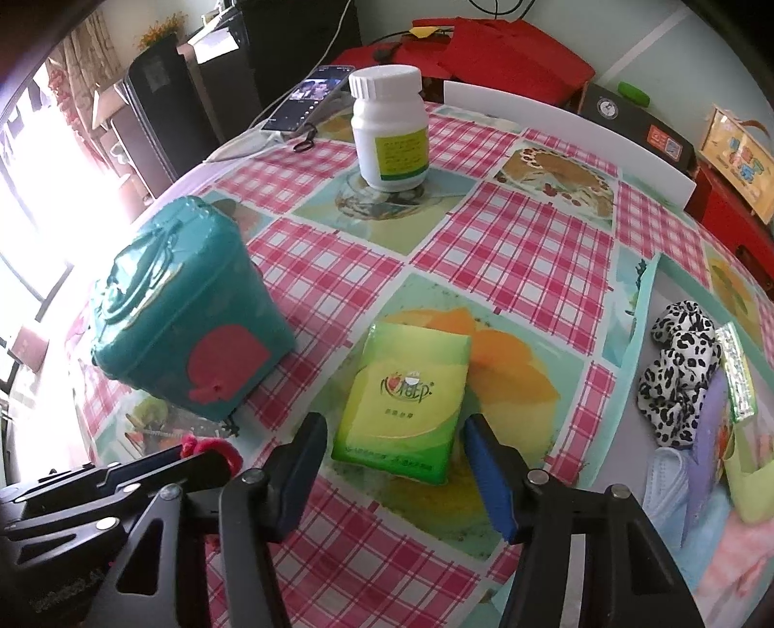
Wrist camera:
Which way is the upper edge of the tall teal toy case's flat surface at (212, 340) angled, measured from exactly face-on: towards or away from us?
towards
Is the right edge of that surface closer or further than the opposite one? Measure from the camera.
further
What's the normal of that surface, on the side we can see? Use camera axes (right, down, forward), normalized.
(0.76, 0.54, -0.36)
